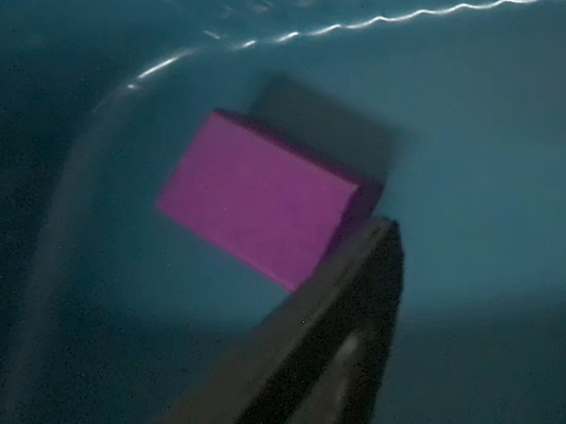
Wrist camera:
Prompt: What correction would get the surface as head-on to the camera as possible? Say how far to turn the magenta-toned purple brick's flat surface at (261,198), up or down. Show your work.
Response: Normal (right, down, forward): (-0.60, -0.05, -0.80)
Result: turn it down by 5 degrees

